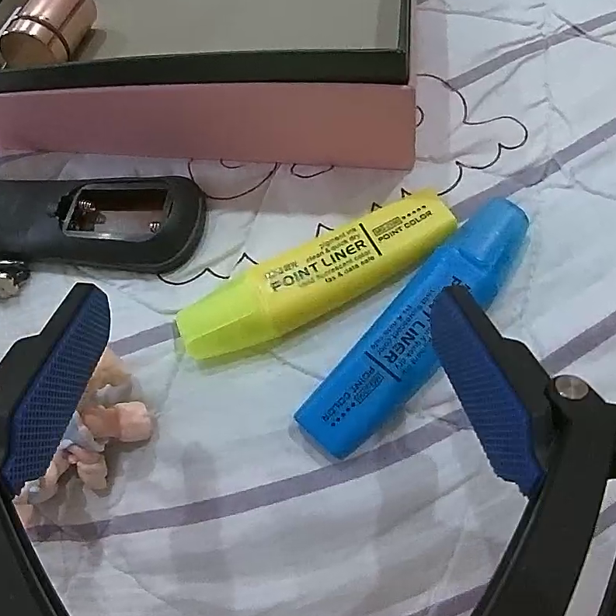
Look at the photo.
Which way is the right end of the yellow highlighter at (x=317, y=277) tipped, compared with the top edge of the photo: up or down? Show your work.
Ends: right (x=449, y=207); left (x=181, y=340)
Result: Up
